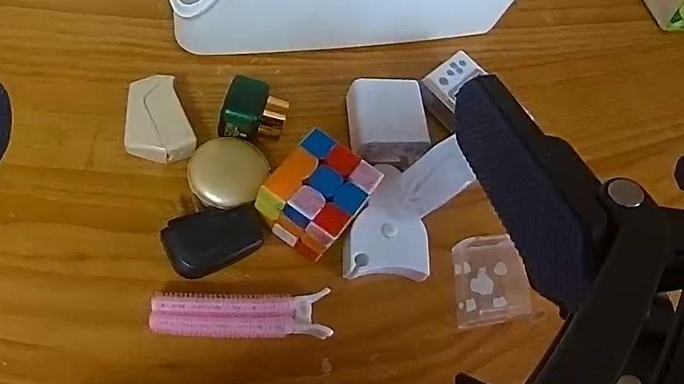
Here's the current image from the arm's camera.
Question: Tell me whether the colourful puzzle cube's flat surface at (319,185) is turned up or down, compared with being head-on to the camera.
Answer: Up.

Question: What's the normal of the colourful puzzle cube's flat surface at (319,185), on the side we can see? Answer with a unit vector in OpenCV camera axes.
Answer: x=0.27, y=-0.38, z=-0.89

